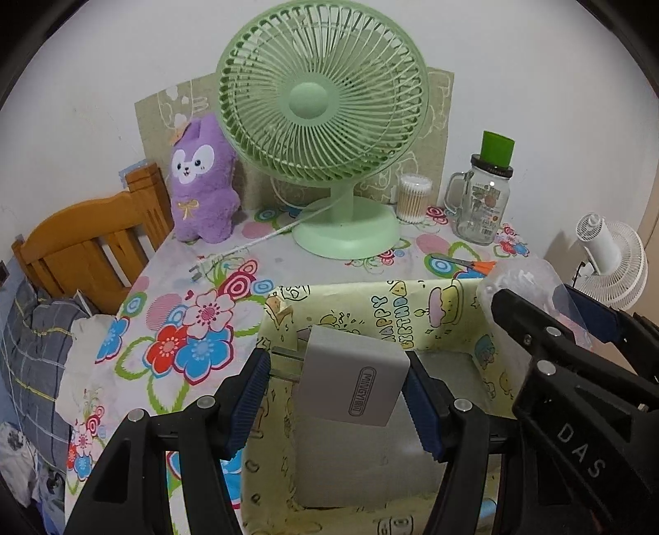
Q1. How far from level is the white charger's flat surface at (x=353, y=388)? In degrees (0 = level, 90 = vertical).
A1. 55°

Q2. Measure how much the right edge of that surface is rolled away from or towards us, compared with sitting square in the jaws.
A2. towards us by 2°

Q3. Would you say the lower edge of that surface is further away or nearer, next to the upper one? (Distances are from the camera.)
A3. further away

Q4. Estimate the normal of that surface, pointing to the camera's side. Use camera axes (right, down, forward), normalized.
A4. (-0.03, 0.09, -1.00)

